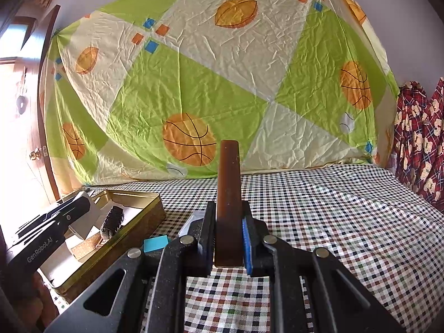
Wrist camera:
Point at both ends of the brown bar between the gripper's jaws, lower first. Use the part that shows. (228, 266) and (230, 140)
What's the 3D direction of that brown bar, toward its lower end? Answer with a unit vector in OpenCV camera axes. [-0.04, 0.81, -0.59]
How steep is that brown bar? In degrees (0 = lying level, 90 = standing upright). 36°
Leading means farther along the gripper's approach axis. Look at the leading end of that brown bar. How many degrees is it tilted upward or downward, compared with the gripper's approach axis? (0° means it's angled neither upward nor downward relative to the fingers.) 37° upward
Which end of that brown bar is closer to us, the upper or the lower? the lower end
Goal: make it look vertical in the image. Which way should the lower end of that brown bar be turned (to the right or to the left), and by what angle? turn it 1° to the right
